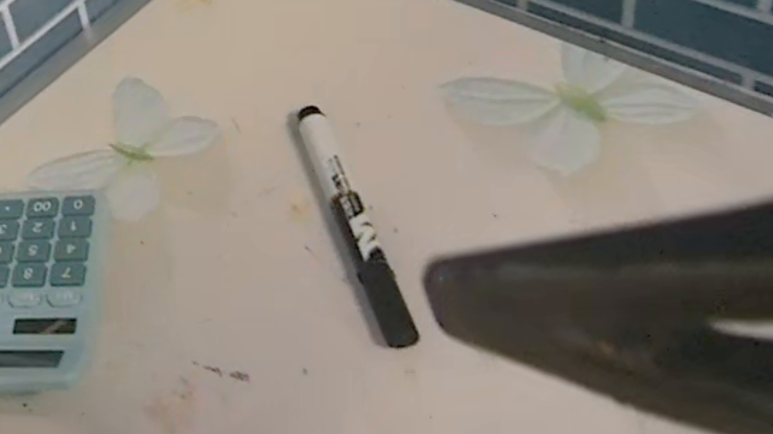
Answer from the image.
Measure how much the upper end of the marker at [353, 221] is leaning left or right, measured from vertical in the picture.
left by 24 degrees
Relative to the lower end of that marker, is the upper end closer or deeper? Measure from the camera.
deeper
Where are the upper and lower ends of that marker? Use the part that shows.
[303, 107] and [407, 346]
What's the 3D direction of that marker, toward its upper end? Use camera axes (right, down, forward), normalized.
(-0.33, -0.76, 0.56)
